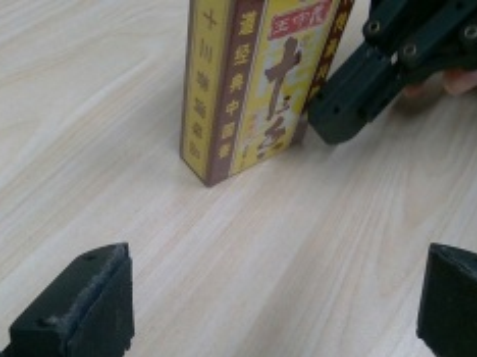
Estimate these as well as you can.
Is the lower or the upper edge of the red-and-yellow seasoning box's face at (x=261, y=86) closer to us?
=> Upper
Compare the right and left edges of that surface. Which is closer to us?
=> Left
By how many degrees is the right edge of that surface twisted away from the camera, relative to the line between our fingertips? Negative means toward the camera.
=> 38
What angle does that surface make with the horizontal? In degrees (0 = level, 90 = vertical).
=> 86°
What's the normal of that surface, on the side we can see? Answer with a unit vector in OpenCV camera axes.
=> [0.62, 0.60, -0.50]
